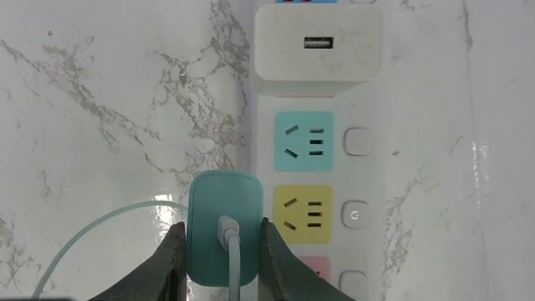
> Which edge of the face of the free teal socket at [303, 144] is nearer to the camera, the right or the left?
The left edge.
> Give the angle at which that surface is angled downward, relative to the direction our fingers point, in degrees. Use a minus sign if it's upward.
-44
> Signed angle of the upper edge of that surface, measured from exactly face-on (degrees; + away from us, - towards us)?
0
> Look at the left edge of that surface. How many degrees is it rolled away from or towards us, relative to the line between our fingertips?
Away from us by 1°.
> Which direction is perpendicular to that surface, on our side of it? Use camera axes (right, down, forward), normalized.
(0.08, 0.01, -1.00)
